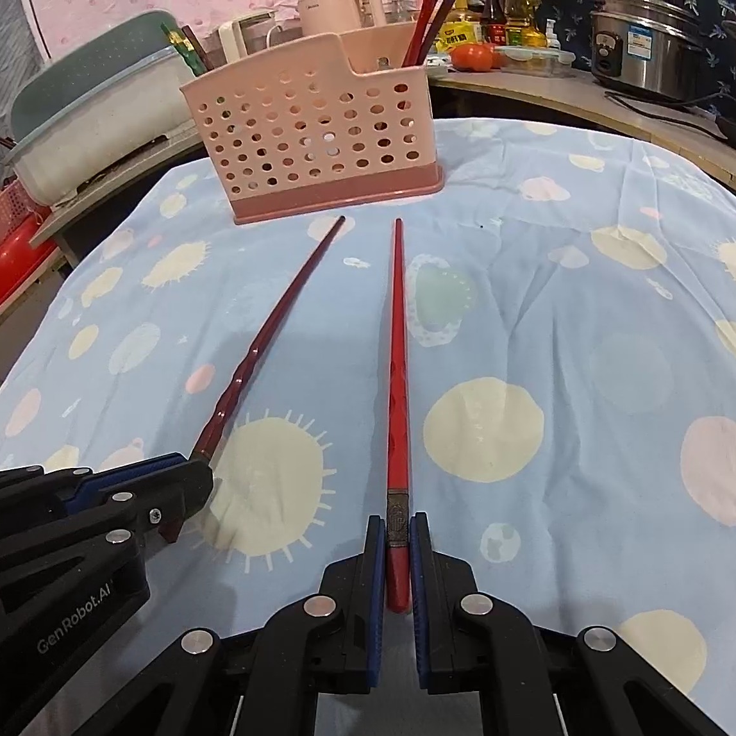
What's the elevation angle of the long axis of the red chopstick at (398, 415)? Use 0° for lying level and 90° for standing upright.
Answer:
4°
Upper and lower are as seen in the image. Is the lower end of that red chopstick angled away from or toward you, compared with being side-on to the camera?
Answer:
toward me
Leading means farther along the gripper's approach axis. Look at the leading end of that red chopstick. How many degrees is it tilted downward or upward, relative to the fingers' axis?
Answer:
upward by 40°
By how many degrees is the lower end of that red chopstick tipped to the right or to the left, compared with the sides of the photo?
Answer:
0°
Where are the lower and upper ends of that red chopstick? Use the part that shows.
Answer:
(398, 613) and (398, 218)
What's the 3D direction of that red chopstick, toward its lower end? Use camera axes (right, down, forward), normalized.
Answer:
(-0.05, 0.71, -0.70)
